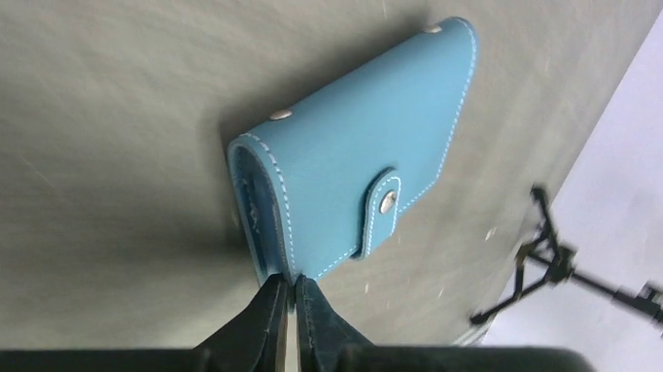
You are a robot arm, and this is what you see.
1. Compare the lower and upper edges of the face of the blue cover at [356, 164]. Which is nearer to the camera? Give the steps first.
Normal (right, down, forward): (0.75, 0.43, -0.51)
Result: the upper edge
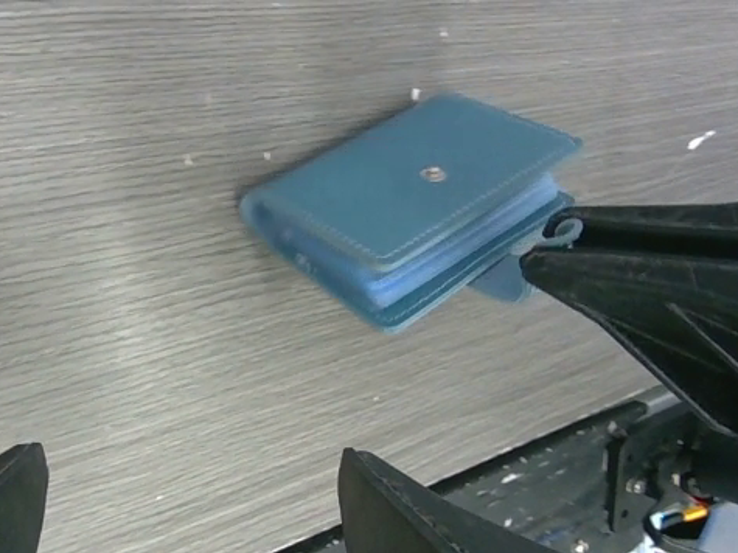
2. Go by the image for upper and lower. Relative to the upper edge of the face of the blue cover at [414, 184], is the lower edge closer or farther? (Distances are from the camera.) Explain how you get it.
Normal (right, down, forward): (-0.02, -0.77, -0.64)
Result: closer
